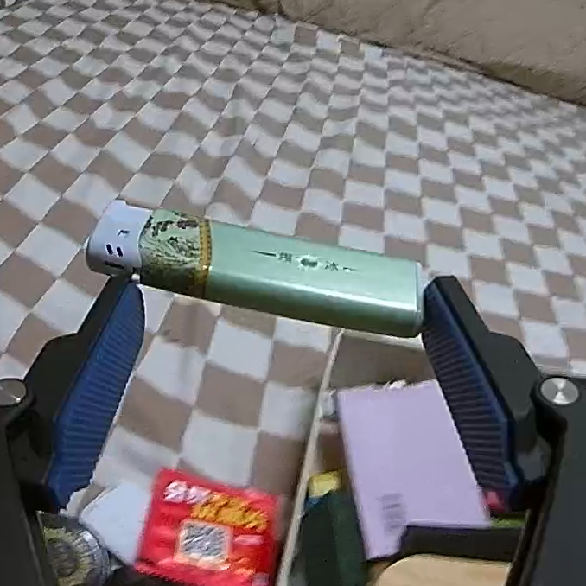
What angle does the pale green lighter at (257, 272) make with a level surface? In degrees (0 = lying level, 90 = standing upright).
7 degrees

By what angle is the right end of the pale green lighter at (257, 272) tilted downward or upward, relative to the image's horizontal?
down by 12 degrees

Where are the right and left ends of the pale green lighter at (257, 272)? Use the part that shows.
(427, 304) and (89, 231)

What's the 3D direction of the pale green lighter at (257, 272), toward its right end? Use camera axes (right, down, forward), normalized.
(0.98, 0.20, 0.04)

